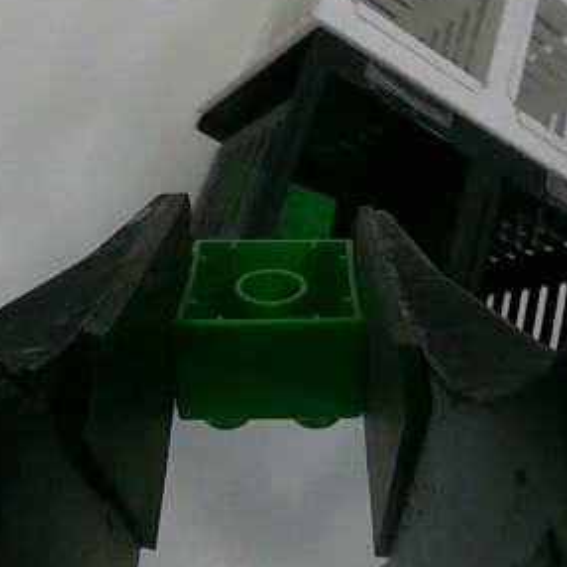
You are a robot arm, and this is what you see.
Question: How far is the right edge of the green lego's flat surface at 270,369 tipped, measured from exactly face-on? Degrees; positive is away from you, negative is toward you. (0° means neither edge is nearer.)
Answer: -4

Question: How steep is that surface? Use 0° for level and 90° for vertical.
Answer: 46°

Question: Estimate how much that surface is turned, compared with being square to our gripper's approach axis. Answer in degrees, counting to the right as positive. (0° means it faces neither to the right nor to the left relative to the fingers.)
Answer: -1

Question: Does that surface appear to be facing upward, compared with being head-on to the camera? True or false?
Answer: false

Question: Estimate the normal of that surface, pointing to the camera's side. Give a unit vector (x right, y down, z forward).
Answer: [-0.05, 0.48, -0.88]

